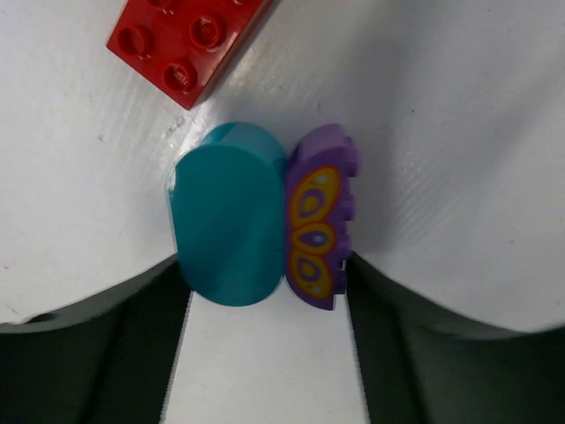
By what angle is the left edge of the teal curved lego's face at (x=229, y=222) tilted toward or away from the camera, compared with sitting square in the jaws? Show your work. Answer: Normal (right, down, forward): [-0.11, 0.42, -0.90]
Line between the fingertips: [1.00, 0.01, 0.00]
Result: 6 deg away.
